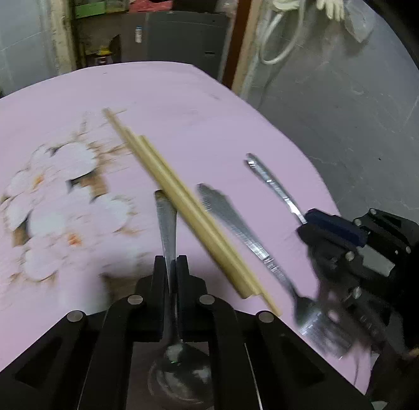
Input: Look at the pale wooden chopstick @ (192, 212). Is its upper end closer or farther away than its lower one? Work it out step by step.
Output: Ends: upper (105, 108); lower (273, 319)
Axis, lower to upper (right, down, forward): x=-0.62, y=-0.73, z=0.29
Result: Farther away
